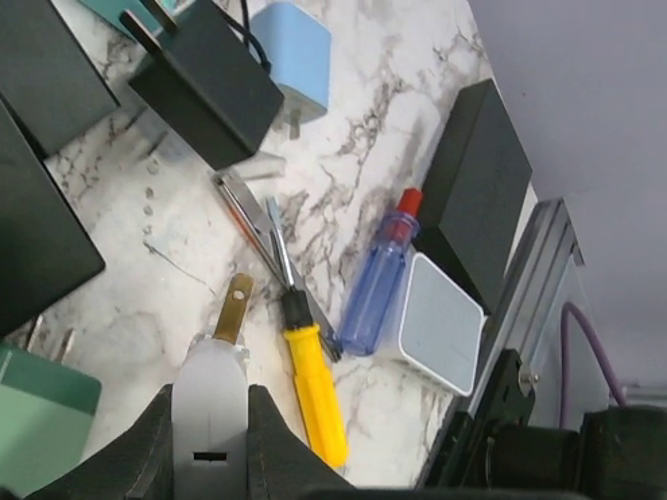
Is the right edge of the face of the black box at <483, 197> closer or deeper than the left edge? Deeper
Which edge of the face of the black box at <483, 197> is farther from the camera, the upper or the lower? The upper edge
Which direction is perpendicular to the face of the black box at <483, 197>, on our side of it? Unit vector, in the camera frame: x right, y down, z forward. (0.78, -0.13, -0.62)
